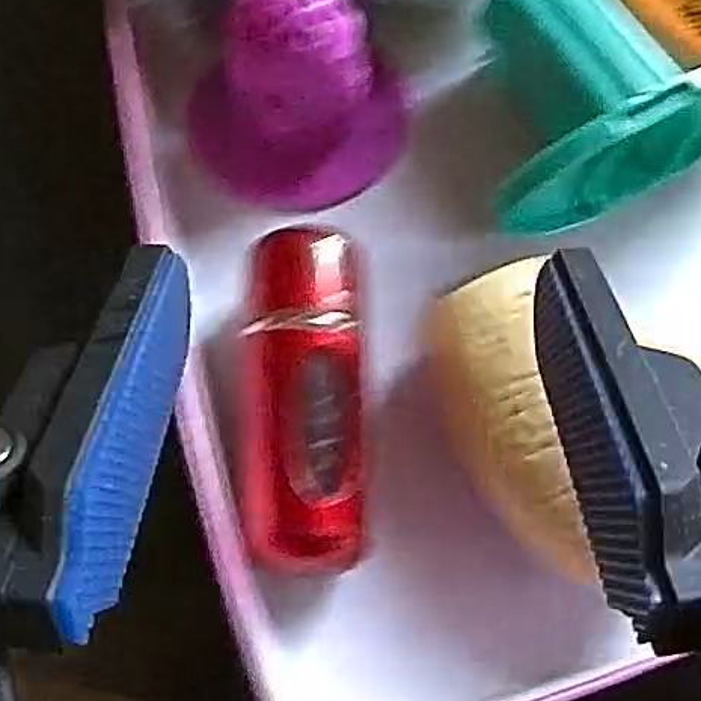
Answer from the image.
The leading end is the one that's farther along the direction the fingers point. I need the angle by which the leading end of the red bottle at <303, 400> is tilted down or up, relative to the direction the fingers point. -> up by 34°
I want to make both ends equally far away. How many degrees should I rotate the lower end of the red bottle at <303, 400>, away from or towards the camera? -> turn it away from the camera by 18°
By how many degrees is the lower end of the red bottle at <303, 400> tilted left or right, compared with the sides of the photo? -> 0°
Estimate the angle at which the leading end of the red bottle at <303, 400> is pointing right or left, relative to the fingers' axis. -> left by 2°
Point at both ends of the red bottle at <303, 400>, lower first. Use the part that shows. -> <305, 572> and <303, 226>
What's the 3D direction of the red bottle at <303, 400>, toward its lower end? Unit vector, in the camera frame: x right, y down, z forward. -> [0.02, 0.94, -0.35]
